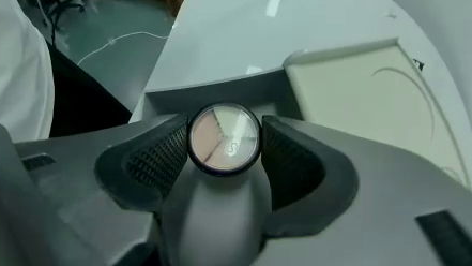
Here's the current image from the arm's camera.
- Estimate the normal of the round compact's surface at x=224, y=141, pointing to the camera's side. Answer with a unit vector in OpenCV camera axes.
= [0.09, -0.05, -0.99]
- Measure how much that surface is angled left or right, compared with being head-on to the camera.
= Right by 1 degree.
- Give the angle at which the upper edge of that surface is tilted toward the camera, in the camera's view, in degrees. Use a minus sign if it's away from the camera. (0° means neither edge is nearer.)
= 0
